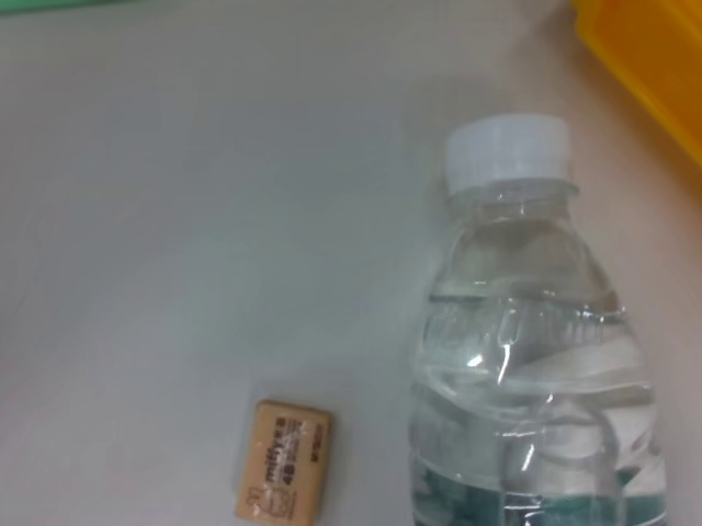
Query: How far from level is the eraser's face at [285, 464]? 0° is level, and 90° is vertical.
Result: 2 degrees
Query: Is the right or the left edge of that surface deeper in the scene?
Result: the left edge
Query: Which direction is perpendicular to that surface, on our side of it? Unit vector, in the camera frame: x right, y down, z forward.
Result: x=-0.10, y=-0.15, z=-0.98
